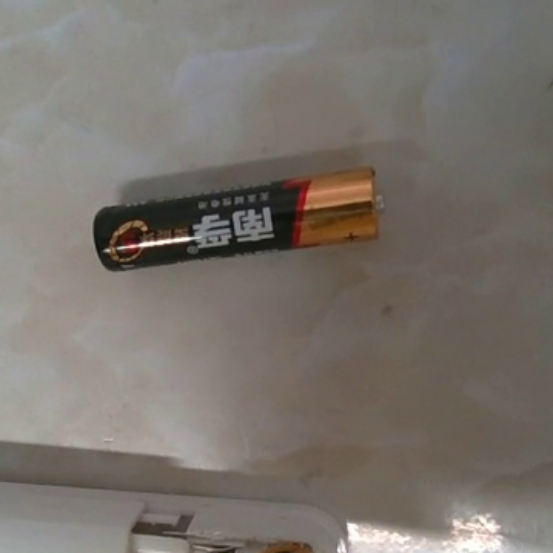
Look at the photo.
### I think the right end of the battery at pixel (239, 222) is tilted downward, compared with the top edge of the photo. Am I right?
No

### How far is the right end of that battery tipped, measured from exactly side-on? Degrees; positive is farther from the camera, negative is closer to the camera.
-12

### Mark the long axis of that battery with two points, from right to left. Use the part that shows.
(382, 201) and (95, 244)

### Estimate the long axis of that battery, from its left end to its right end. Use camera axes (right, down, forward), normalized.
(0.98, -0.12, -0.16)

